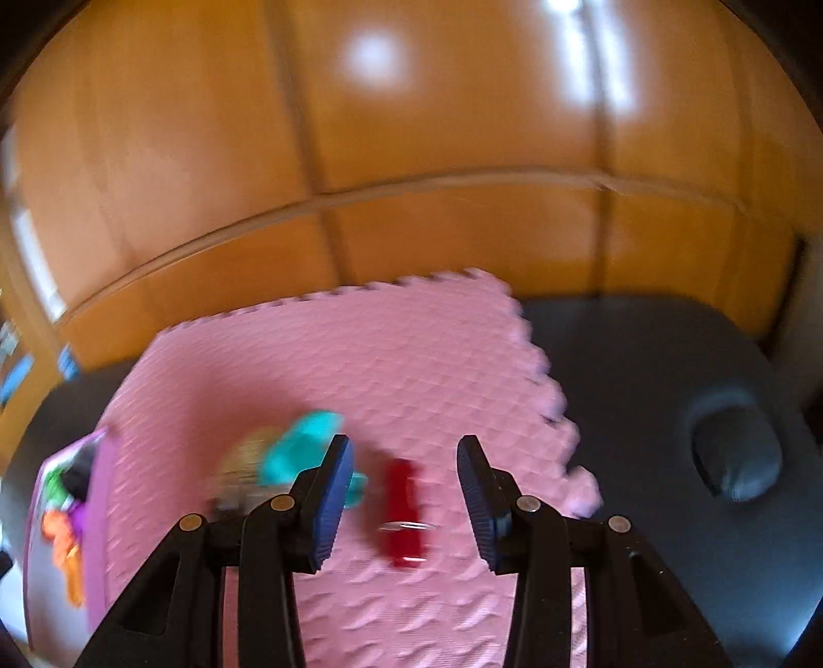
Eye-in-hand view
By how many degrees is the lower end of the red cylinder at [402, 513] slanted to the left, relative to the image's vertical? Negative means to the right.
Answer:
-3
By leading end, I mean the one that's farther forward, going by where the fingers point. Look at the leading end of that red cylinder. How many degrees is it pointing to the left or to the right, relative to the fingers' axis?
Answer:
left by 3°
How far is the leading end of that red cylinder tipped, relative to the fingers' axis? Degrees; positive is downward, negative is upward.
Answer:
-27
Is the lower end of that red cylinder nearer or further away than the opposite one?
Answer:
nearer
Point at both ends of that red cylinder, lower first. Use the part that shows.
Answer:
[405, 567] and [399, 458]
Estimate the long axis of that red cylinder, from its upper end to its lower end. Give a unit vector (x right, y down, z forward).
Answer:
(0.06, 0.60, -0.80)
